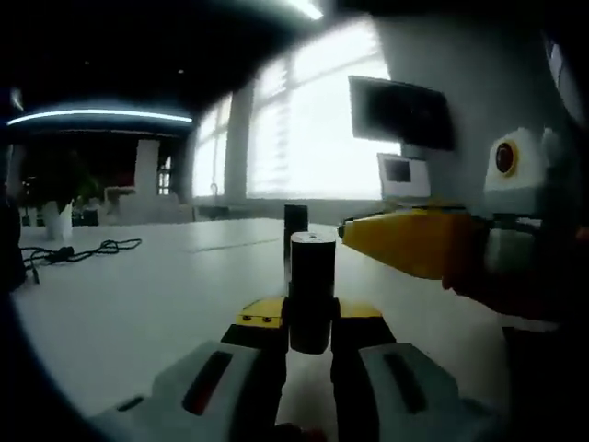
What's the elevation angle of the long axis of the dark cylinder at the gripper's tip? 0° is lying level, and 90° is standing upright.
85°.

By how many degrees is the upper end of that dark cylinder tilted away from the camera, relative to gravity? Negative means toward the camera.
5

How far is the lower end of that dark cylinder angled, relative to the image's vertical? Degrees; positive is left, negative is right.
4

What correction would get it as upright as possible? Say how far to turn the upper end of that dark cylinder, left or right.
Turn it 2° left.

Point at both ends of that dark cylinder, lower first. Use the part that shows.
(307, 353) and (316, 232)

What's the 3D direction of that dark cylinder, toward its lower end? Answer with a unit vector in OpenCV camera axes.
x=-0.05, y=1.00, z=0.01

